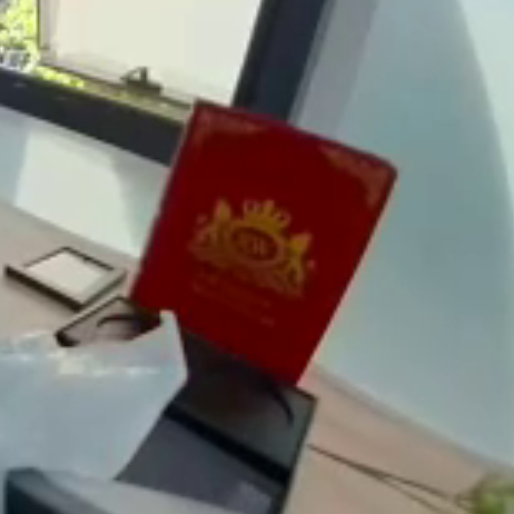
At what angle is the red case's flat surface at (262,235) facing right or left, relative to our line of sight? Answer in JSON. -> {"direction": "left", "degrees": 9}
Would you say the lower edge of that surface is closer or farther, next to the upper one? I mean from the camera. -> Farther
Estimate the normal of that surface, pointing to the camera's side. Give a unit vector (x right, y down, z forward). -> x=-0.17, y=0.24, z=-0.96
